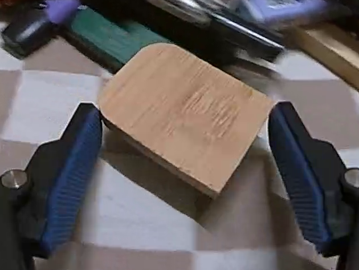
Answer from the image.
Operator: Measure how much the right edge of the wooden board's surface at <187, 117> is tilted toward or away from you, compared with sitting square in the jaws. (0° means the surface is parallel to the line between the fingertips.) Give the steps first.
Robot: Normal (right, down, forward): x=-0.02, y=-0.35, z=-0.94
Line between the fingertips: x=1.00, y=0.00, z=0.01
Result: 1 degree toward
